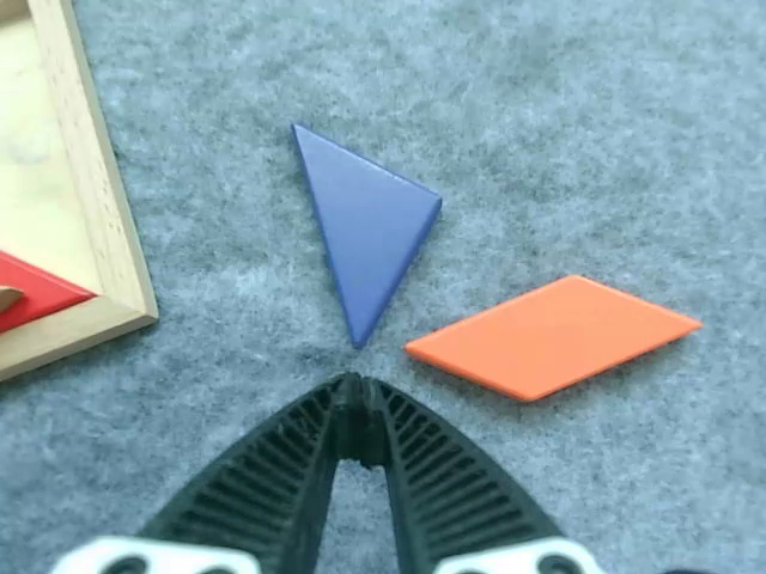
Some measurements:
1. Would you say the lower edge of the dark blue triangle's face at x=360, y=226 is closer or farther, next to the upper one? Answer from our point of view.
Closer
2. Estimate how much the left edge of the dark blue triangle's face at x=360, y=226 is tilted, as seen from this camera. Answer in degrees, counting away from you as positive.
5
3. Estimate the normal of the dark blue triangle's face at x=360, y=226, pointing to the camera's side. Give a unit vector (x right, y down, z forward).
[-0.04, -0.23, -0.97]
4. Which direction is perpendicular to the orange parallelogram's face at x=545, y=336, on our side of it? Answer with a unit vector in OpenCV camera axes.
[-0.05, -0.26, -0.97]
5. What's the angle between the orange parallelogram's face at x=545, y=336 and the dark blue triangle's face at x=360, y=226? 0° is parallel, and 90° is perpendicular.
1°
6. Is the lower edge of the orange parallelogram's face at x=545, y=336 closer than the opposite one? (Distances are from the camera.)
Yep
